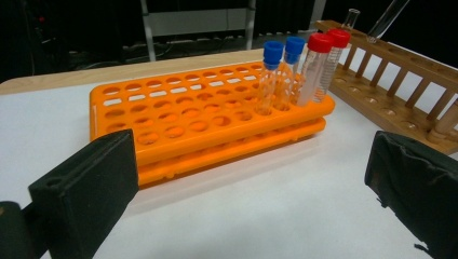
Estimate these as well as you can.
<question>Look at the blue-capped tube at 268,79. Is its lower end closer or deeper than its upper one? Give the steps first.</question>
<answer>Ends: lower 262,115; upper 275,41
Axis, upper to lower (right, down, forward): [-0.03, 0.69, 0.72]
Result: Deeper</answer>
